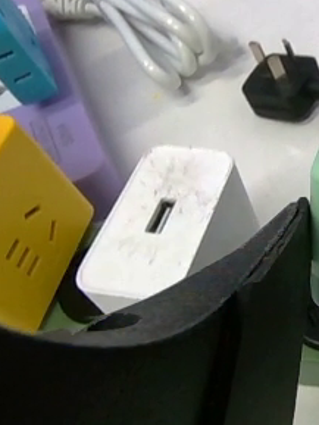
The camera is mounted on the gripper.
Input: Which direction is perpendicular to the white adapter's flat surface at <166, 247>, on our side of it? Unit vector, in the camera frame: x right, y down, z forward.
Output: (-0.32, -0.56, -0.76)
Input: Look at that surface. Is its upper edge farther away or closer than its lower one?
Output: Farther away.
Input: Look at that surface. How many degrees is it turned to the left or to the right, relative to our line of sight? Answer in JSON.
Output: {"direction": "left", "degrees": 22}
